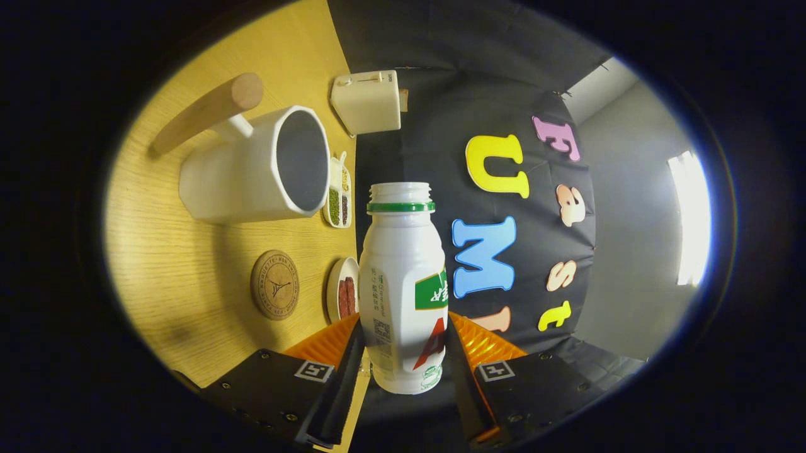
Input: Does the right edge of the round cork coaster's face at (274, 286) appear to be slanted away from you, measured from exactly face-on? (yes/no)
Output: yes
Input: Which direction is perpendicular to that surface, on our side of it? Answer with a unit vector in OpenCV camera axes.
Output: x=1.00, y=-0.07, z=-0.04
